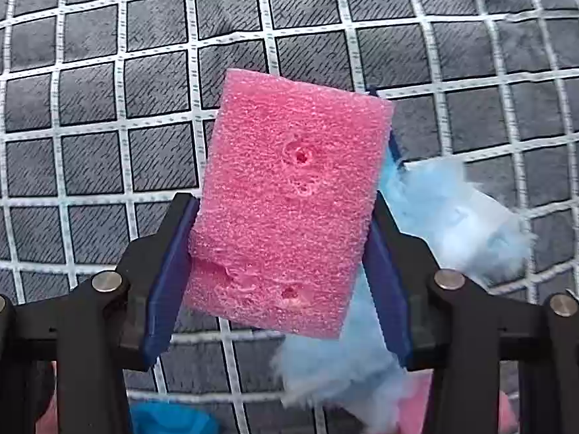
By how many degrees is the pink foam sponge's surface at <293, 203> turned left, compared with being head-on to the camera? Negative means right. 0
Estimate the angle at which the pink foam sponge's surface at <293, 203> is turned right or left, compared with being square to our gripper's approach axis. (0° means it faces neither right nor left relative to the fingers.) Left by 4°.
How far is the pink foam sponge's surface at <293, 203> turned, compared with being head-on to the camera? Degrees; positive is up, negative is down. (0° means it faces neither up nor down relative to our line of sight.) -5
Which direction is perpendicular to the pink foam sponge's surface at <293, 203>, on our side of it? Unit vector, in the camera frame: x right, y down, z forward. x=-0.01, y=0.12, z=-0.99
